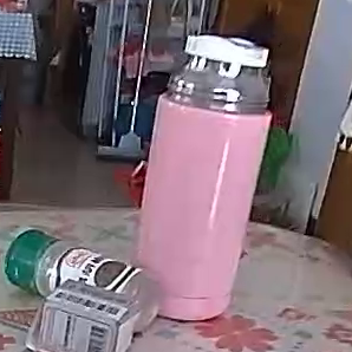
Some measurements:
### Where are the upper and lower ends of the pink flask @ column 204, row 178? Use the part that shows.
column 228, row 38 and column 181, row 320

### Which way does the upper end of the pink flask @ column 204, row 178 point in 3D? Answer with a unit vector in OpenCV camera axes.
x=0.14, y=-0.97, z=-0.21

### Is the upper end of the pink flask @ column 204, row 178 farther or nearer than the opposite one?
Nearer

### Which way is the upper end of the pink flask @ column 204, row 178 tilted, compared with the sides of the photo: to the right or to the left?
To the right

